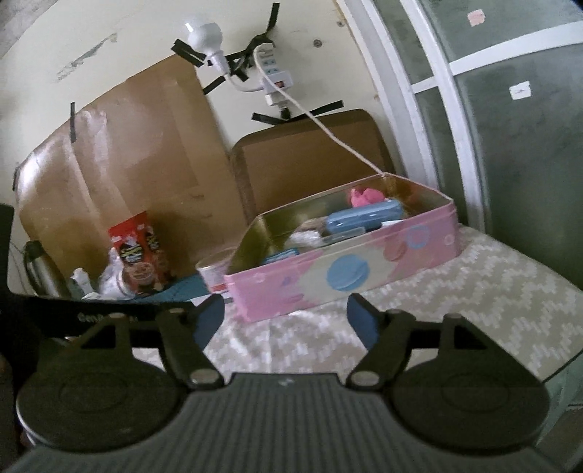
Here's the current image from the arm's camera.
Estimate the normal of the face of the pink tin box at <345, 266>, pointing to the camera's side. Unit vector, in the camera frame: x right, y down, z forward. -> x=-0.04, y=0.30, z=-0.95
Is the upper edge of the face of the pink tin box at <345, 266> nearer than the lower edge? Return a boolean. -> True
